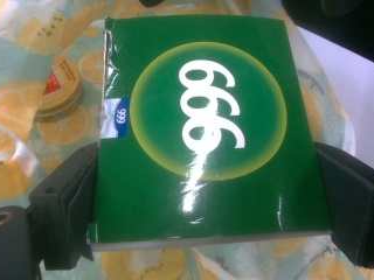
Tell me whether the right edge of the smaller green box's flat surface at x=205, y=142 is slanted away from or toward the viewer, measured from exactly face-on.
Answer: Away.
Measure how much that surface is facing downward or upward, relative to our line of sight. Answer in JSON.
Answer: {"direction": "up", "degrees": 17}
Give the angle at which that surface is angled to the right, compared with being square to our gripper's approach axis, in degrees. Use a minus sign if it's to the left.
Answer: 7
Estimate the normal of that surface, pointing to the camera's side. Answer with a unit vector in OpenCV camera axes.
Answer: (0.13, -0.30, -0.95)
